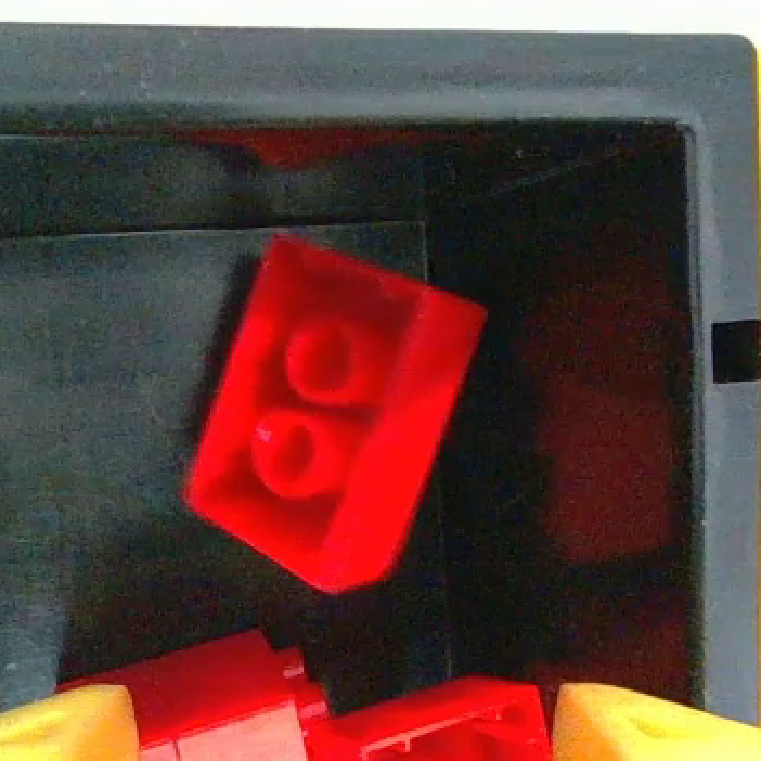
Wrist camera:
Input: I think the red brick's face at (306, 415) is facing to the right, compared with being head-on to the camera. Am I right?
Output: No.
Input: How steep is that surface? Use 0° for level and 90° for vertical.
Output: 45°.
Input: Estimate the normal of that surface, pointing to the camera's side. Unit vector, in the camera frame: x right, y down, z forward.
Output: x=-0.45, y=-0.10, z=-0.89
